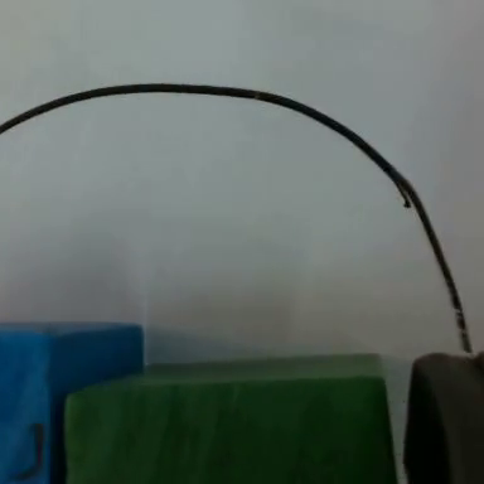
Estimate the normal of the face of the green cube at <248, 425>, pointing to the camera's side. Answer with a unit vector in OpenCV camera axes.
(-0.16, -0.13, -0.98)
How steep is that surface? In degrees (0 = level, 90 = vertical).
2°.
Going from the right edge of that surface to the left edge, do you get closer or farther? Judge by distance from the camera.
Farther.
